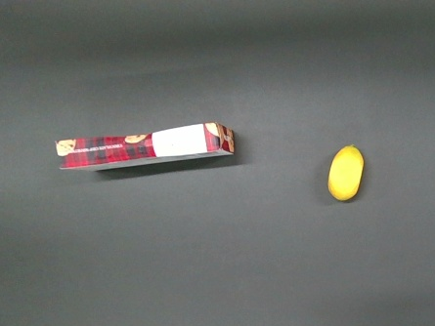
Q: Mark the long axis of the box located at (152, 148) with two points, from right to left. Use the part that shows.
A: (233, 139) and (58, 158)
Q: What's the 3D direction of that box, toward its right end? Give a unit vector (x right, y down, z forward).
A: (0.96, -0.12, -0.25)
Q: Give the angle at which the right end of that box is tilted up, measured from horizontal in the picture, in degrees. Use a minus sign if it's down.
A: 6
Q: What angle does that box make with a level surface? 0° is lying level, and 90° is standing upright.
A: 1 deg
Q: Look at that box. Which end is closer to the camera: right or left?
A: right
